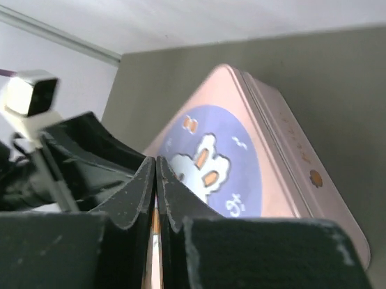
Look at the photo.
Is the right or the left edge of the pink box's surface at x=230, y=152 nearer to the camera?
the right edge
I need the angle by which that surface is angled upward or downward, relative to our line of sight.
12° upward
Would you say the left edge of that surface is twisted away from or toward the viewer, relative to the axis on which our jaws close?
away from the viewer
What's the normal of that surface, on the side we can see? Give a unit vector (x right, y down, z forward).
[-0.77, -0.17, -0.61]
